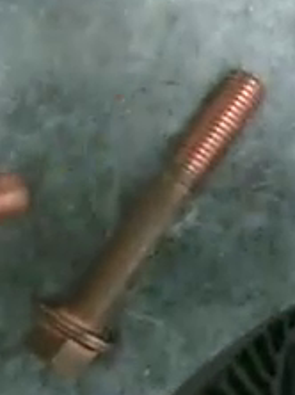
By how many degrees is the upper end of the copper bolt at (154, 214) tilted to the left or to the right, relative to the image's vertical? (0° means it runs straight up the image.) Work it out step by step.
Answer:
Ends: upper (252, 75); lower (46, 367)
Result: 35 degrees right
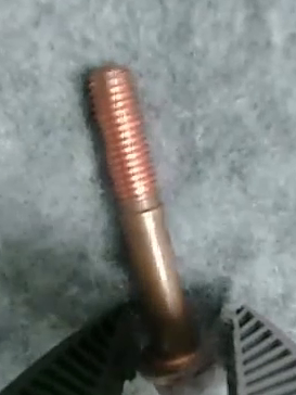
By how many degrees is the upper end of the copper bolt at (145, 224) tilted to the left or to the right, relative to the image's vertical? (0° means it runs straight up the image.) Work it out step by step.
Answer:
Ends: upper (107, 66); lower (181, 377)
Result: 13 degrees left
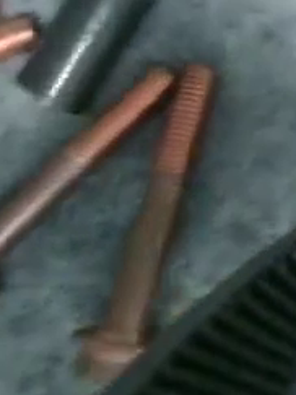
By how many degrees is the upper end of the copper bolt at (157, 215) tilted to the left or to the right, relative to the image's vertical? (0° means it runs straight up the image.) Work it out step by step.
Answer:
Ends: upper (202, 65); lower (107, 383)
Result: 17 degrees right
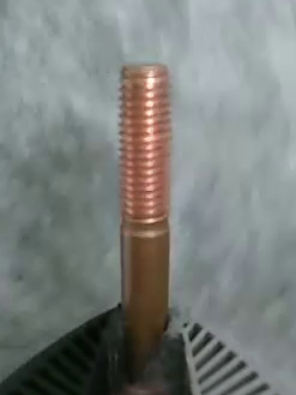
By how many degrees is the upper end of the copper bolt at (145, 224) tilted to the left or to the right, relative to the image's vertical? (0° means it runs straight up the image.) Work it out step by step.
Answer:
Ends: upper (144, 65); lower (145, 381)
Result: 0 degrees
